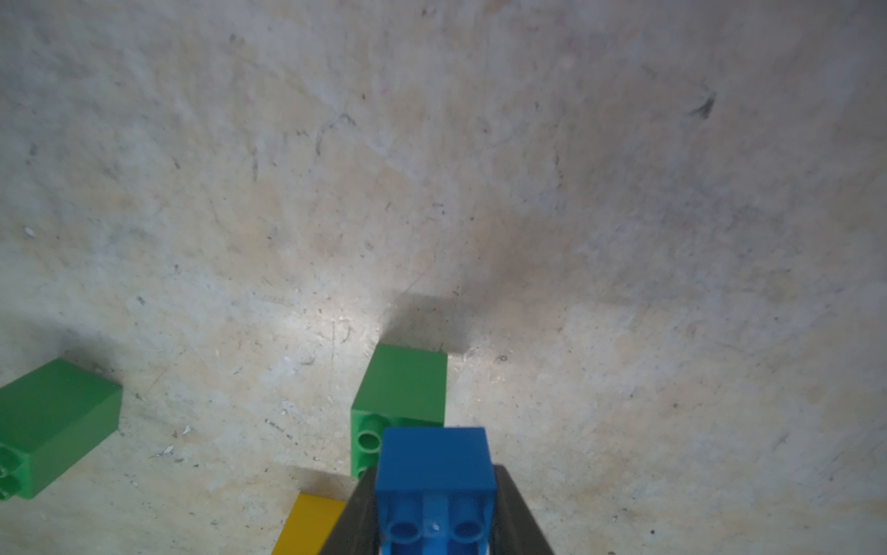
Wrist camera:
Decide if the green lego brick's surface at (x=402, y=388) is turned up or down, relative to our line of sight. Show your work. Normal (right, down, forward): (0.15, -0.91, -0.39)
Result: Up.
